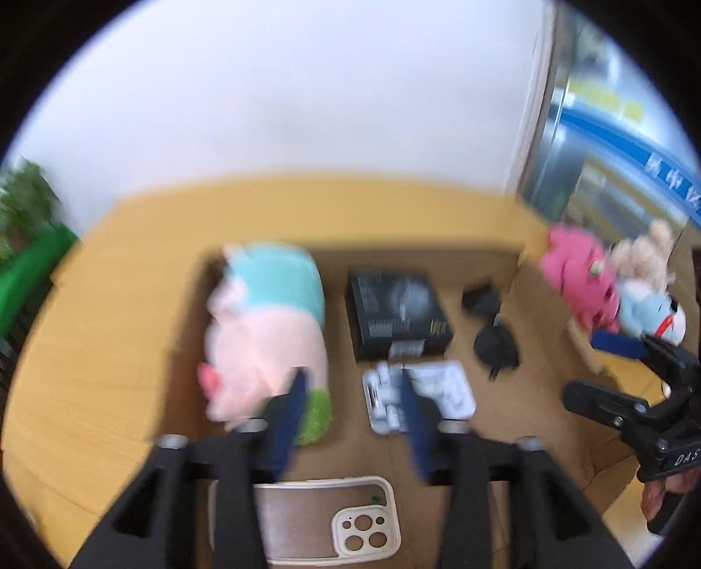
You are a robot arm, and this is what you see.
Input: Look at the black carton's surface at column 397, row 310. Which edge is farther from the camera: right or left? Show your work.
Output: Normal (right, down, forward): x=0.14, y=-0.73, z=-0.67
Result: Right.
